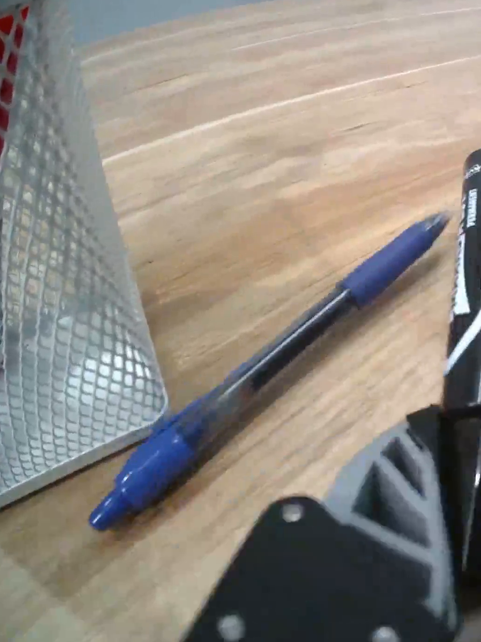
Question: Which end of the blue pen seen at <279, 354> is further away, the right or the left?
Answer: right

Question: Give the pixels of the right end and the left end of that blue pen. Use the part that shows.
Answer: <446, 213> and <92, 526>

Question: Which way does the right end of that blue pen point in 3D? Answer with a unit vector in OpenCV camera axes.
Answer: (0.75, -0.61, 0.27)

